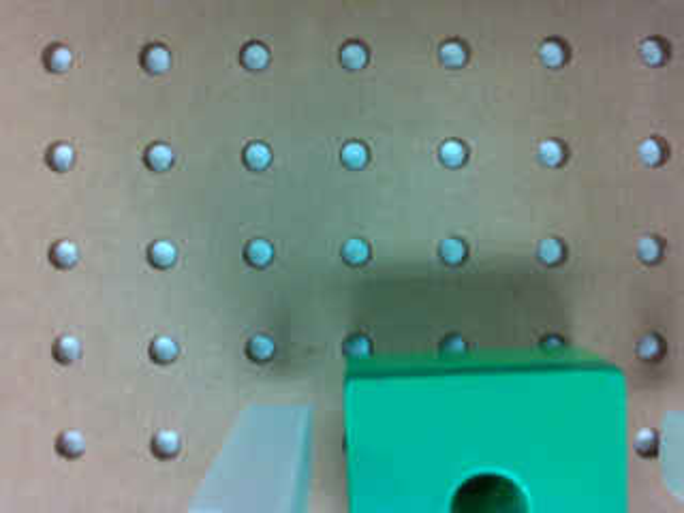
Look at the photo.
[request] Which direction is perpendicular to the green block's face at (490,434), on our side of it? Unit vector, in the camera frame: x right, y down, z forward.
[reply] (-0.01, 0.04, -1.00)
